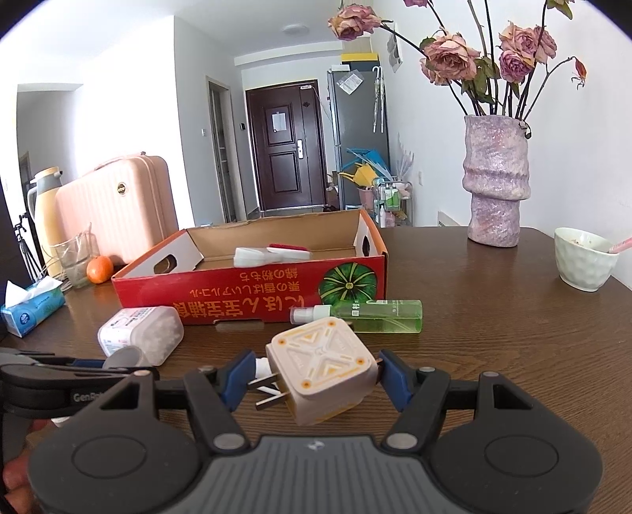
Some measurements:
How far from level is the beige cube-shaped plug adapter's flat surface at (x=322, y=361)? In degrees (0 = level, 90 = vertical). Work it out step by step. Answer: Normal (right, down, forward): [-0.02, -0.84, -0.54]
Up: [-0.09, -0.93, -0.35]
Result: 13°
